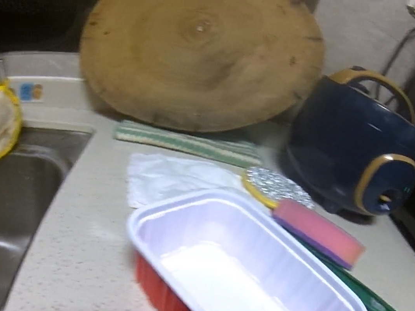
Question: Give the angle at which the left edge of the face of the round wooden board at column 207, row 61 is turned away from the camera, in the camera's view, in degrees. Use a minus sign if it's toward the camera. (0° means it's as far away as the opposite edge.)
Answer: -2

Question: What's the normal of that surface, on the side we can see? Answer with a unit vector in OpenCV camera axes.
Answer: x=0.04, y=0.13, z=-0.99

